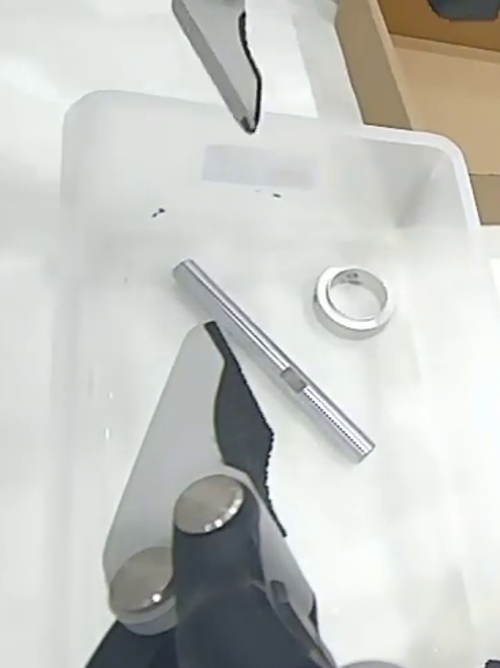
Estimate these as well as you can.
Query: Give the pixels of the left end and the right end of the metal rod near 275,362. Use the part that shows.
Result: 177,265 and 369,453
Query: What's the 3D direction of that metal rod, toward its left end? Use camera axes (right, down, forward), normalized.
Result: (-0.66, -0.71, 0.26)
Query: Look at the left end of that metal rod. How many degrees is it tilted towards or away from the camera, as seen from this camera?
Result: Away from the camera by 13 degrees.
